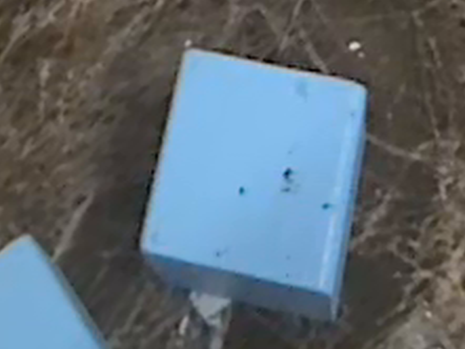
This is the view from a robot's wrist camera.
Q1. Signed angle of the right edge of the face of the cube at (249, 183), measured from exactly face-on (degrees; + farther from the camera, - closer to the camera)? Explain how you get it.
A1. Normal (right, down, forward): x=-0.07, y=-0.22, z=-0.97
Result: -4

